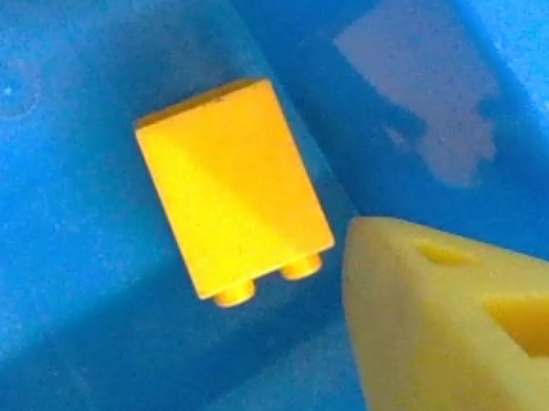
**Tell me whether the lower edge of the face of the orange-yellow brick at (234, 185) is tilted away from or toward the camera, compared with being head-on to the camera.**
Away from the camera.

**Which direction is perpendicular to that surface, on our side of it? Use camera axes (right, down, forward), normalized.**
[0.18, 0.16, -0.97]

